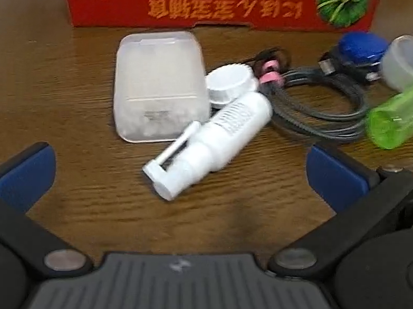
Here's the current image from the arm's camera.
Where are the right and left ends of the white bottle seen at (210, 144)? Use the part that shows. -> (267, 98) and (153, 187)
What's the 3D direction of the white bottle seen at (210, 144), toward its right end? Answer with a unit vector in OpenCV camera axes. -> [0.71, -0.57, 0.41]
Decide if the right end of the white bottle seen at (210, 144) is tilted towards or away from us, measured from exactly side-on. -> Away from us
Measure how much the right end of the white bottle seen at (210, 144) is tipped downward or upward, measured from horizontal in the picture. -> 38 degrees upward
